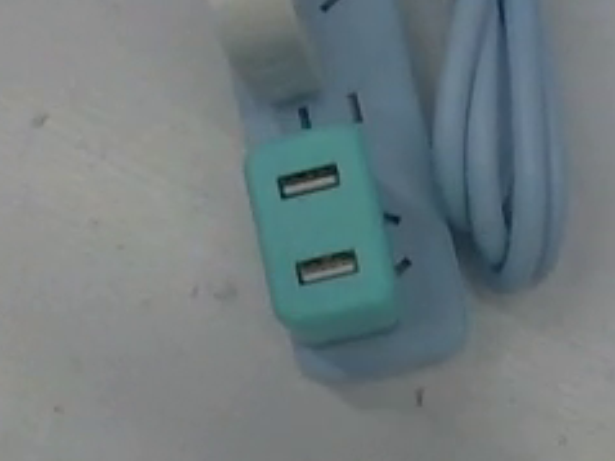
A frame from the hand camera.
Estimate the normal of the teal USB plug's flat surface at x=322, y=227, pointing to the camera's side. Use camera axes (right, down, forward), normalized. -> (-0.02, -0.19, -0.98)
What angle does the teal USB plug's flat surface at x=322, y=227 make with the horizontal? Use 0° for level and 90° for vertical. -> 4 degrees
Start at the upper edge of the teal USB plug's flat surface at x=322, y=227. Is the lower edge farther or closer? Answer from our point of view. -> closer
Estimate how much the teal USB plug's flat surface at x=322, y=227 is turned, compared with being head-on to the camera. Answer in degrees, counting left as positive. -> 0
